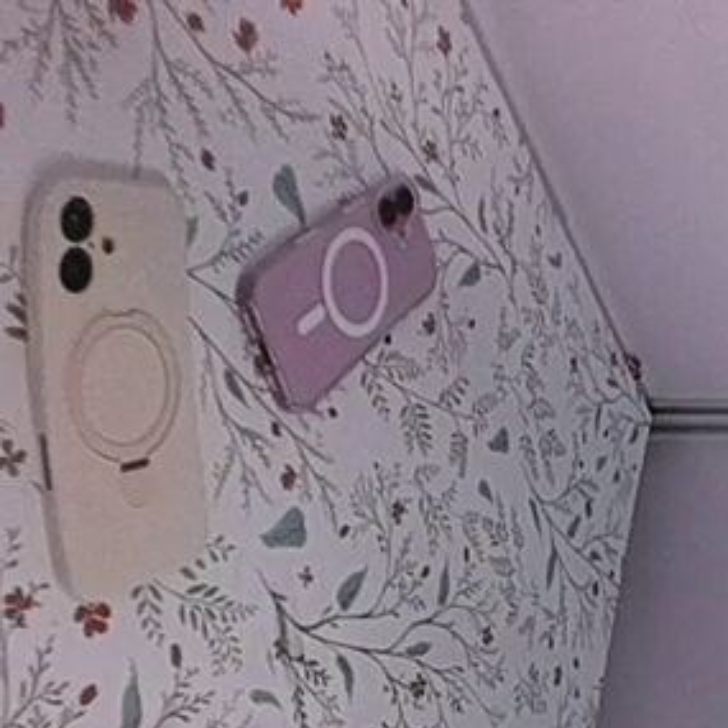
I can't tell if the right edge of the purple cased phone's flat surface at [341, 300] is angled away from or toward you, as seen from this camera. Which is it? away from me
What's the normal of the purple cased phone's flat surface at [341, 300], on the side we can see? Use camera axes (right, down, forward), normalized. x=0.80, y=-0.04, z=-0.60
